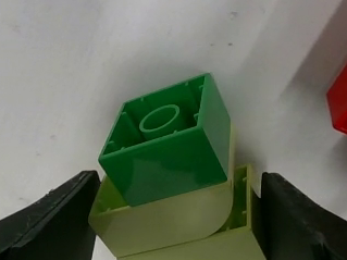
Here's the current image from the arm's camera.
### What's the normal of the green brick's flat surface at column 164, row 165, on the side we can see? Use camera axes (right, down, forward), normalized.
(-0.16, 0.50, -0.85)

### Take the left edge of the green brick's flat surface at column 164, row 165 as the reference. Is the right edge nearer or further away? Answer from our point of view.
Nearer.

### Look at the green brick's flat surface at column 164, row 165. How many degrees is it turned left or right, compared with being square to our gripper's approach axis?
Left by 7 deg.

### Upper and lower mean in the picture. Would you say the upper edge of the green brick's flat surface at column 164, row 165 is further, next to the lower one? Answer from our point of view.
Nope.

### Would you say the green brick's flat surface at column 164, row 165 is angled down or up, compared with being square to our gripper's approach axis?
Up.

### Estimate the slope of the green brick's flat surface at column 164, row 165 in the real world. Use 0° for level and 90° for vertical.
5 deg.

